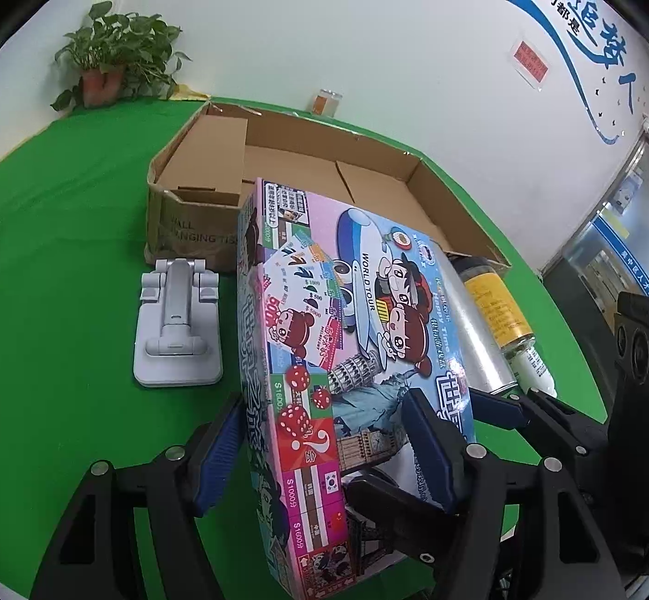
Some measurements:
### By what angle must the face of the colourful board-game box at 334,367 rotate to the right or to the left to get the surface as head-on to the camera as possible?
Turn it 29 degrees left

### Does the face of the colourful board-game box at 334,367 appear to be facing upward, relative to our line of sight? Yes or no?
Yes

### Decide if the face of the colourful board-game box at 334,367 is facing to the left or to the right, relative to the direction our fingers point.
Right

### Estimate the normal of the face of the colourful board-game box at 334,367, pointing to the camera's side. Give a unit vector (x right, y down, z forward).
(0.44, -0.40, -0.80)

